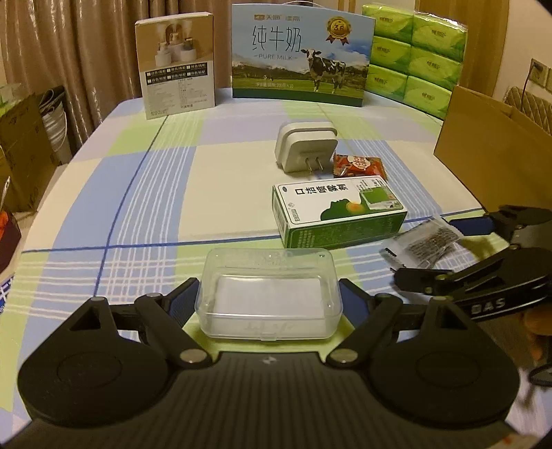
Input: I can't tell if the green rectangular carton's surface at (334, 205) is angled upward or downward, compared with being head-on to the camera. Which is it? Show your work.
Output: Normal (right, down, forward): [0.05, -0.68, -0.74]
Result: Up.
